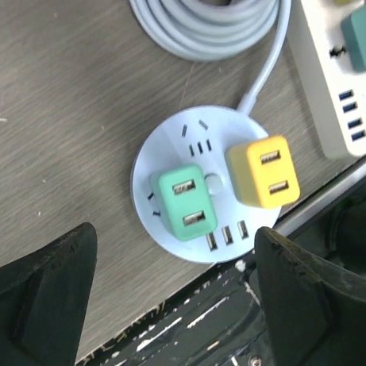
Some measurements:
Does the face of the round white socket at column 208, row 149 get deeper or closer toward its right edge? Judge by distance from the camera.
Deeper.
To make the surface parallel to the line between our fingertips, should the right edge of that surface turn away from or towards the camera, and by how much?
Turn it 10 deg towards the camera.
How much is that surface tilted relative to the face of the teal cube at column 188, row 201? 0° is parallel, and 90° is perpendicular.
2 deg.
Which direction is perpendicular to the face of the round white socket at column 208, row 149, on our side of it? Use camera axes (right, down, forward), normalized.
x=0.18, y=0.02, z=-0.98
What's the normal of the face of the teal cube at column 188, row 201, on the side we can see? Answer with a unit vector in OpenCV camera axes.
x=0.21, y=0.03, z=-0.98
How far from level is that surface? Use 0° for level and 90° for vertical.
2 deg.
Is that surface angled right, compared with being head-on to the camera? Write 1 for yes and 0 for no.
1
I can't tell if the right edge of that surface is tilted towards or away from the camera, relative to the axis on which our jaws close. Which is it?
Away.
